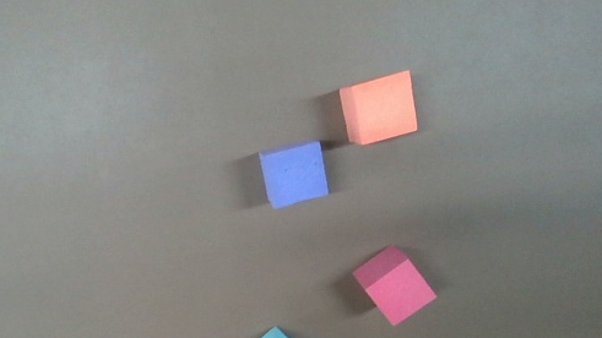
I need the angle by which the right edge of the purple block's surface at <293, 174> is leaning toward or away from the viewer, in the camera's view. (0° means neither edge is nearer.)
Away by 9°.
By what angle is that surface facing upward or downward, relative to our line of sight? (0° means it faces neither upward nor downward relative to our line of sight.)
Down by 5°.
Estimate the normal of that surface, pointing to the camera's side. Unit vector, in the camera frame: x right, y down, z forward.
[0.16, 0.08, -0.98]
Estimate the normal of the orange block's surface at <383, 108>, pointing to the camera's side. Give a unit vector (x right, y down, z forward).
[0.17, 0.10, -0.98]
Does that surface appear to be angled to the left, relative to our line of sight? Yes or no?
No.
